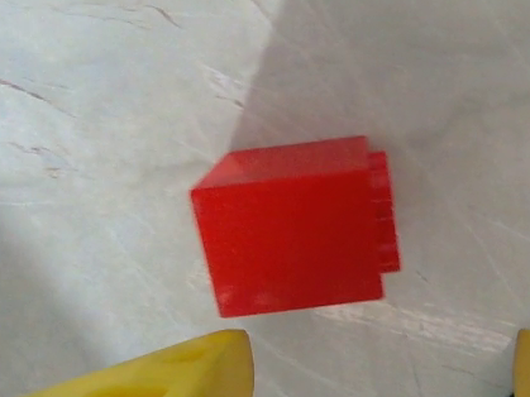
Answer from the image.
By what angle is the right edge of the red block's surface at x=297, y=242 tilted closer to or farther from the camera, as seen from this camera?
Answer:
8° closer to the camera
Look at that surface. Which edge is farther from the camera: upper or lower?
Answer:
the lower edge
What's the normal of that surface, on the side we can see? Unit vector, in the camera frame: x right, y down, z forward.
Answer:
(-0.19, 0.33, -0.92)
